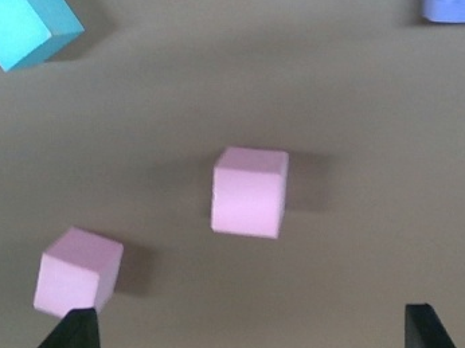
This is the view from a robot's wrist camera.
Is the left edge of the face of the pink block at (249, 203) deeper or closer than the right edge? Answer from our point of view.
Deeper.
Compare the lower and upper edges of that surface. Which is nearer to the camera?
Upper.
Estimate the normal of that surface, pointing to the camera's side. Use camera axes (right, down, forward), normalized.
(-0.22, 0.35, -0.91)
